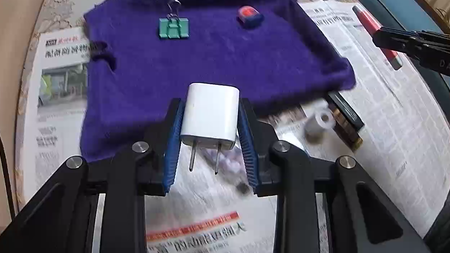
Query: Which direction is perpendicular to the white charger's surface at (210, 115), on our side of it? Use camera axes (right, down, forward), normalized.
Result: x=0.14, y=-0.26, z=-0.96
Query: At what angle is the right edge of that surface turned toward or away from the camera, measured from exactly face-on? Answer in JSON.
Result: {"direction": "away", "degrees": 5}
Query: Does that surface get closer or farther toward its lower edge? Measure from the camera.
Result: closer
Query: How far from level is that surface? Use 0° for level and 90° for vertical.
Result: 8°
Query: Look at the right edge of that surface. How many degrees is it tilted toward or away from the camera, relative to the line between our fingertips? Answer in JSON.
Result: {"direction": "away", "degrees": 4}
